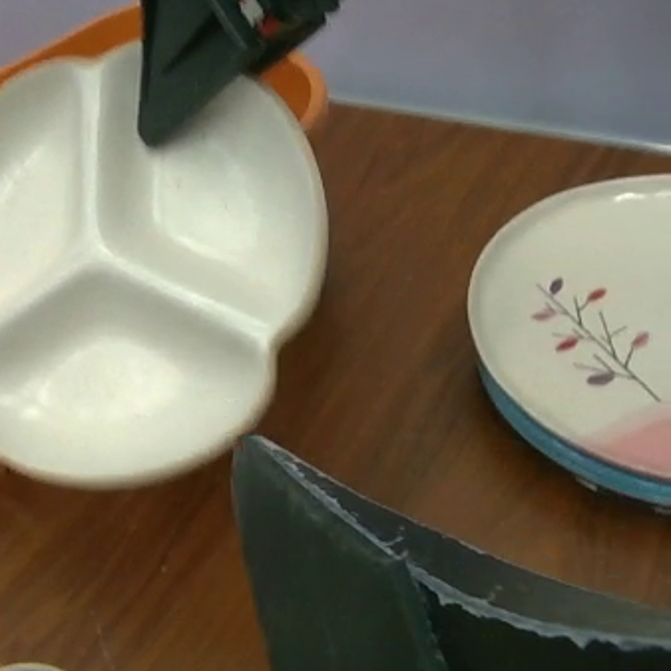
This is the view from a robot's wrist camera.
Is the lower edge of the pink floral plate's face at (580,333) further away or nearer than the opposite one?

Nearer.

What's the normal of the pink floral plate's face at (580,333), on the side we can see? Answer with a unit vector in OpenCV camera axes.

x=-0.06, y=-0.58, z=-0.81

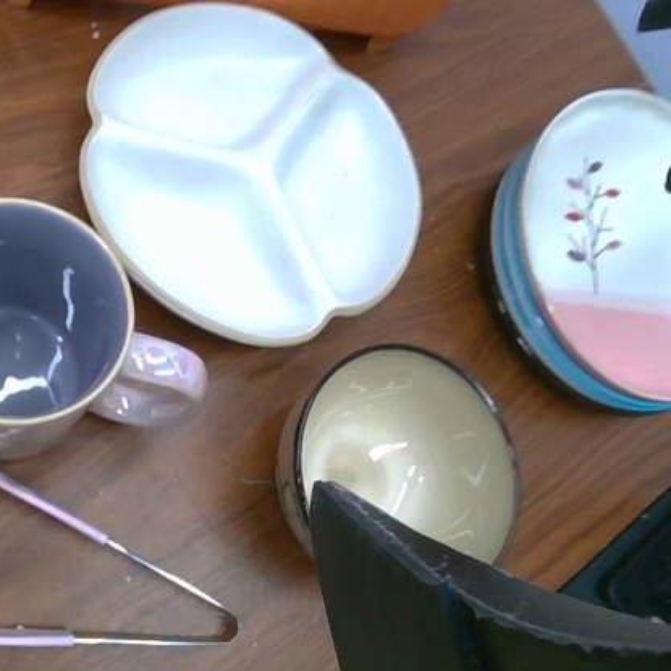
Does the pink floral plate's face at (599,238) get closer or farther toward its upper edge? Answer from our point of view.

Farther.

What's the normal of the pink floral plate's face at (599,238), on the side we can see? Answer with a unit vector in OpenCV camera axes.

x=0.48, y=-0.21, z=-0.85

